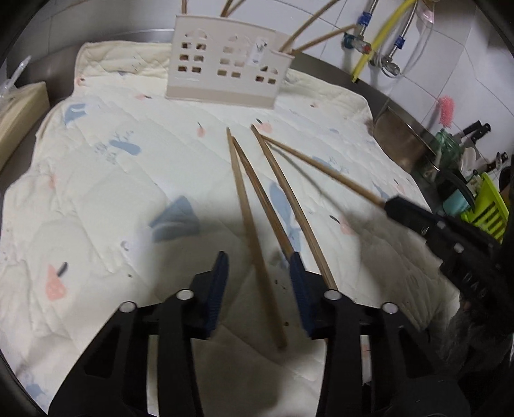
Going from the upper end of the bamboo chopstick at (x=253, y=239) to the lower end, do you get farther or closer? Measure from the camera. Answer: Closer
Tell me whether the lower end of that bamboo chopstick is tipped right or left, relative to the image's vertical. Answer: Right
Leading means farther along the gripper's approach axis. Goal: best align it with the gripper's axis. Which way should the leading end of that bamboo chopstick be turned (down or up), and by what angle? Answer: Turn it down by 40°
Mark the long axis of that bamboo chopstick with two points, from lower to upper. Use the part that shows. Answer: (x=281, y=348) and (x=227, y=127)
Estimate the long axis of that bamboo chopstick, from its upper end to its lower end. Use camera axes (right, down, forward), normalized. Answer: x=0.22, y=0.81, z=-0.54
